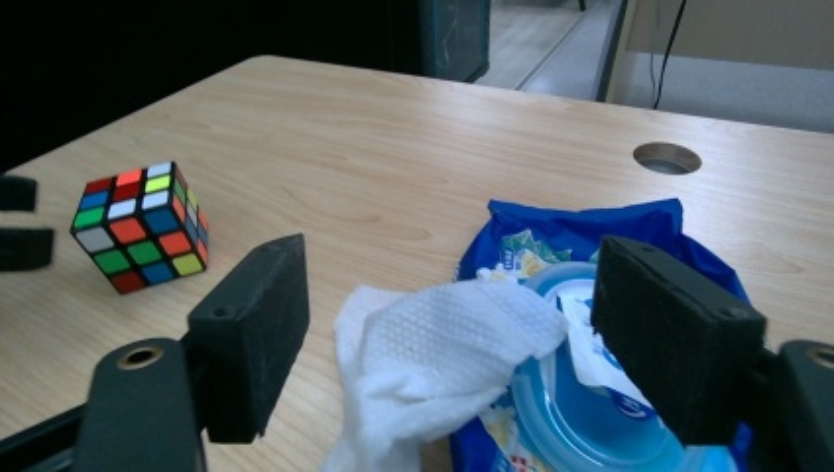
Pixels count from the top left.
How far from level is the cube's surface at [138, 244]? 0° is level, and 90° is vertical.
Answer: 89 degrees
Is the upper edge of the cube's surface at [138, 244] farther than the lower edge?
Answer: no
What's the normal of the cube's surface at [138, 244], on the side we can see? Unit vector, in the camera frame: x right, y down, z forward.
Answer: [0.39, 0.61, -0.69]
